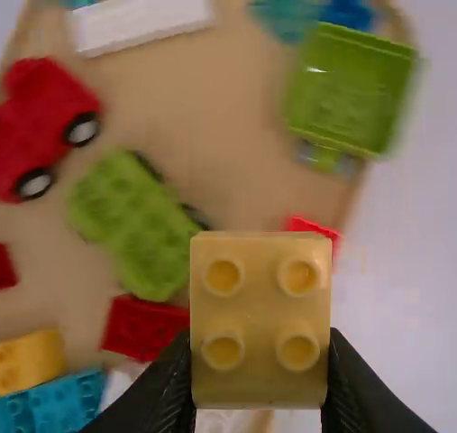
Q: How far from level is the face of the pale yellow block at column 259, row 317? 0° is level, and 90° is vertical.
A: 5 degrees
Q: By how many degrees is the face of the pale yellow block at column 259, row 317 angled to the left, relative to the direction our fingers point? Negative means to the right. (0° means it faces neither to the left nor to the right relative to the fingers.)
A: 1
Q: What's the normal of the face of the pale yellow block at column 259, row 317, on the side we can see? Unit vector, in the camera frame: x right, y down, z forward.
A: x=-0.10, y=-0.01, z=-1.00
